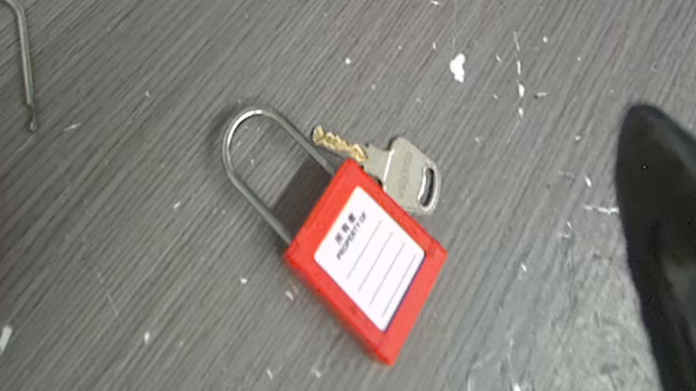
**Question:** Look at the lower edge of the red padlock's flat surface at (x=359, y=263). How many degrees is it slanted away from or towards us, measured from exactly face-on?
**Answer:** 3° towards us

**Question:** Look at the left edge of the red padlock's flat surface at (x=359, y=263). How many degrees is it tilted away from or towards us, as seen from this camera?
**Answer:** 12° towards us

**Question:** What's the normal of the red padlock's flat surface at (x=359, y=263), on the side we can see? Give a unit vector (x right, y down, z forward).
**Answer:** [0.20, -0.12, -0.97]

